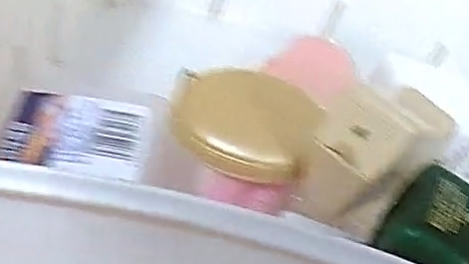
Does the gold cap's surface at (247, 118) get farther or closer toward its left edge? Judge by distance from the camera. closer
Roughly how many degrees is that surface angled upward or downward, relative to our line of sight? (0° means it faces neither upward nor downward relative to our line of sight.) upward by 48°
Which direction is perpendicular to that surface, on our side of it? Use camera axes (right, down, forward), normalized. (0.26, -0.70, -0.67)
